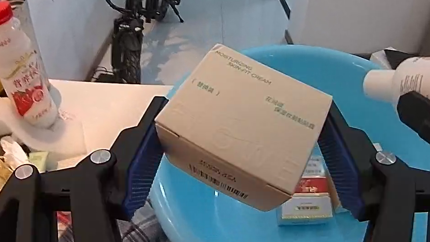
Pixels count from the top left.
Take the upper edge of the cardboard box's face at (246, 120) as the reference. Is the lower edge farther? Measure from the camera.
No.
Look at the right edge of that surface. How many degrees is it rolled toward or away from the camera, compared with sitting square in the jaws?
6 deg away.
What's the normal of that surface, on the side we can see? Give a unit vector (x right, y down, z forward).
(0.04, -0.42, -0.91)
